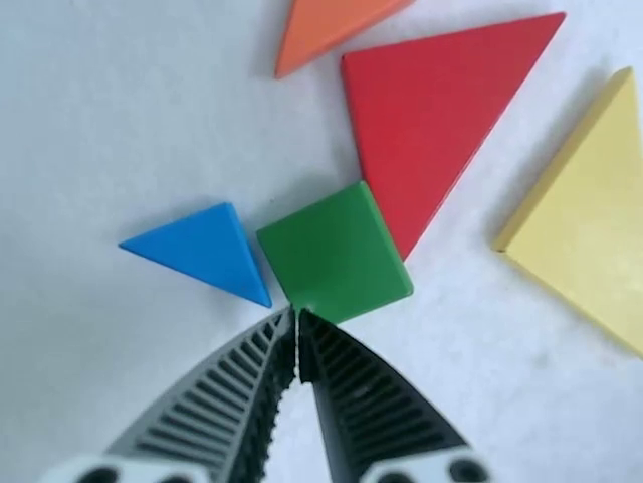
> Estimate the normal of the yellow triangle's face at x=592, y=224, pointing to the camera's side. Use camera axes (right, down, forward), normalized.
(0.10, 0.18, -0.98)
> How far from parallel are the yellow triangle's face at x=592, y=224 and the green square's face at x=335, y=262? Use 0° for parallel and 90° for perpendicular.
8°
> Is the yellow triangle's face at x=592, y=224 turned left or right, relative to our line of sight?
right
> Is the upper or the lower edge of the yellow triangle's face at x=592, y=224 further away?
the lower edge
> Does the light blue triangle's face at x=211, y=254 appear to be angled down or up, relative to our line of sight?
down
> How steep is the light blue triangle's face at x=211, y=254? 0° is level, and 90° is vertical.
3°
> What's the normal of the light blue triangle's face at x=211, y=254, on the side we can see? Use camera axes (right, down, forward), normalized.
(0.03, 0.13, -0.99)
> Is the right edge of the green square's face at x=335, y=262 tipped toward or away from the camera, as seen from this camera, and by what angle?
0°
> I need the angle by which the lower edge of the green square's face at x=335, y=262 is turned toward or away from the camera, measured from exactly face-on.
away from the camera by 9°
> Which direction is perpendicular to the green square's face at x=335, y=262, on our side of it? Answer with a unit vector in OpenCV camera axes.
(-0.02, 0.11, -0.99)
